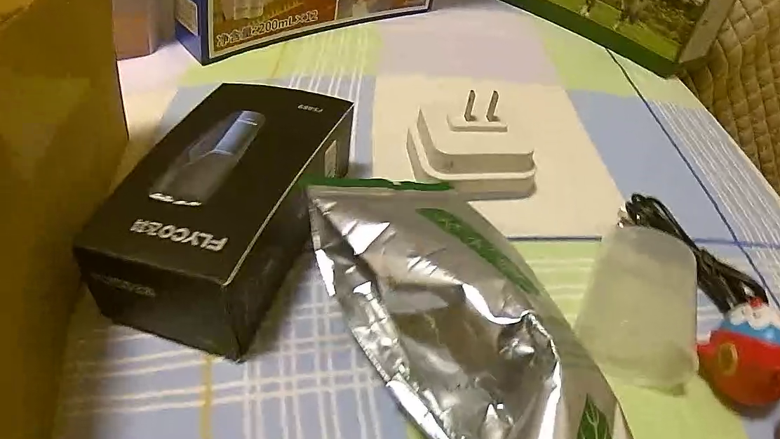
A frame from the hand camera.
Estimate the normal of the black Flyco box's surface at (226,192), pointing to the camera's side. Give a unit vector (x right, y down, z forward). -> (0.11, -0.73, -0.67)
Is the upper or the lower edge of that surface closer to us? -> Lower.
